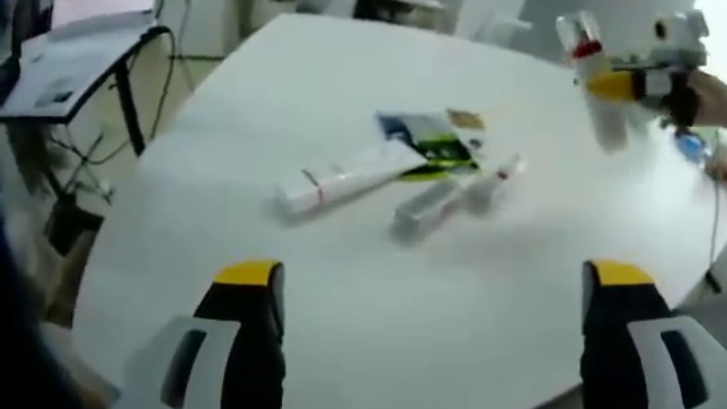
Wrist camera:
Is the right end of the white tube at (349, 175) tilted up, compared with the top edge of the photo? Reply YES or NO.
YES
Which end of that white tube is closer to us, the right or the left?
Left
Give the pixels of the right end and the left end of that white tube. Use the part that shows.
(422, 148) and (278, 202)
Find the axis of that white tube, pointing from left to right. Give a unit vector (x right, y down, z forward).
x=0.74, y=-0.36, z=0.57
